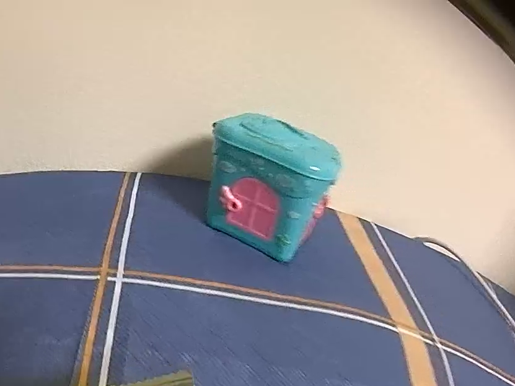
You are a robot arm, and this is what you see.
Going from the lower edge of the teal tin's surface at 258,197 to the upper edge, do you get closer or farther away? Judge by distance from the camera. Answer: closer
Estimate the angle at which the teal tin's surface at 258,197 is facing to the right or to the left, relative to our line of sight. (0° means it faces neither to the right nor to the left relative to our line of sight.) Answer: left by 24°
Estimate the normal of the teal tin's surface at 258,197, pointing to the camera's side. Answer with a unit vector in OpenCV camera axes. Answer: (-0.37, 0.38, -0.85)
